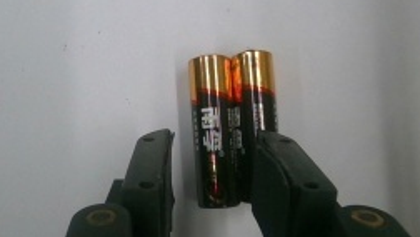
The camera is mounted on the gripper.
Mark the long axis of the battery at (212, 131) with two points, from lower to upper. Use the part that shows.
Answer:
(217, 207) and (207, 55)
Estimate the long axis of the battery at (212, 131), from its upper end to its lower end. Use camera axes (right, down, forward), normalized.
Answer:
(0.07, 0.99, -0.13)
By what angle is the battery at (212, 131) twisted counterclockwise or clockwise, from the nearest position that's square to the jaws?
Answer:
4 degrees counterclockwise.
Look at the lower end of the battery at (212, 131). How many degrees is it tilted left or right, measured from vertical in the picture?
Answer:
4 degrees right.
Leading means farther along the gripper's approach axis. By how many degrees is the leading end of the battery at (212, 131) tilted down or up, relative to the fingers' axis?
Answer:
69 degrees up.
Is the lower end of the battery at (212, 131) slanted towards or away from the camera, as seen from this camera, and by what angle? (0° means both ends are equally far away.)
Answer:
6 degrees towards.
